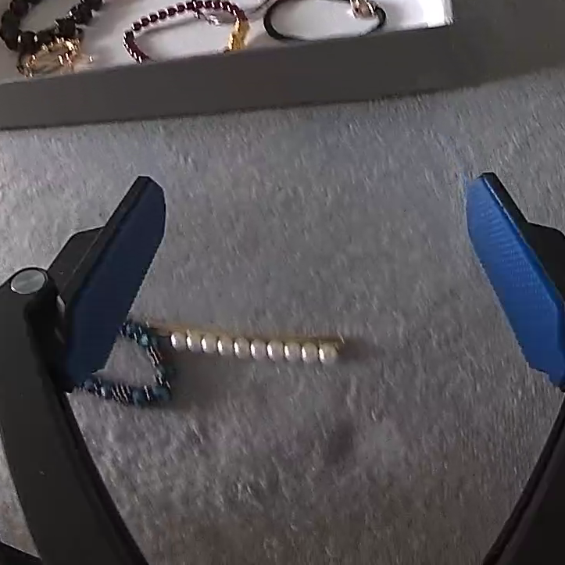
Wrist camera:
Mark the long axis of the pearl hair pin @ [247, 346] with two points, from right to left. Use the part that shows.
[343, 352] and [151, 333]

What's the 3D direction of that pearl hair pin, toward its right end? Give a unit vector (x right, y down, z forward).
x=0.97, y=0.04, z=-0.23

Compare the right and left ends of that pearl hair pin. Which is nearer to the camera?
right

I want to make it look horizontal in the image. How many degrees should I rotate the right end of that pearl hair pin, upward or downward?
turn it 6 degrees up

